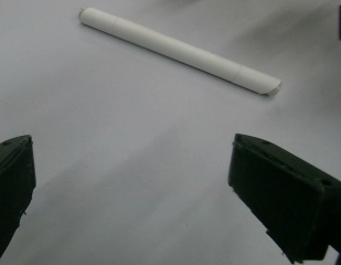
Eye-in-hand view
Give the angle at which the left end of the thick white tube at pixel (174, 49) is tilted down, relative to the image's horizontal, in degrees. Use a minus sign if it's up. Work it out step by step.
Ends: left (80, 11); right (277, 90)
Result: -22
